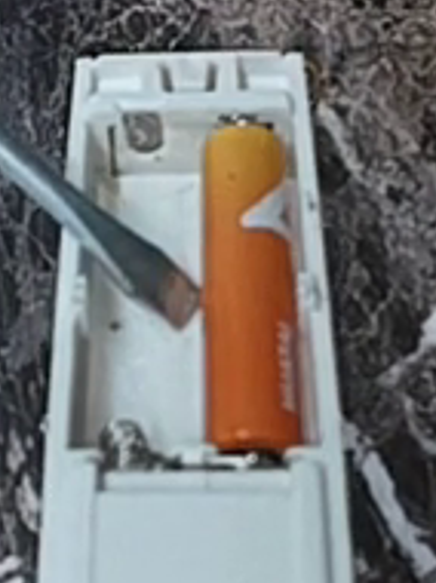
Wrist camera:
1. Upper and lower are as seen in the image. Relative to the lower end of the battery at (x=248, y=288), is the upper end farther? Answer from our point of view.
yes
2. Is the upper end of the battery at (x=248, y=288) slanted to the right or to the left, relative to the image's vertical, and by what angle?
to the left by 3°
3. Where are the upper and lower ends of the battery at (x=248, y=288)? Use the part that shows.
(x=238, y=123) and (x=256, y=453)
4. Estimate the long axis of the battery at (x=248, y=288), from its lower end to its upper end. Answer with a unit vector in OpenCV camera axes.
[-0.03, -0.83, 0.56]
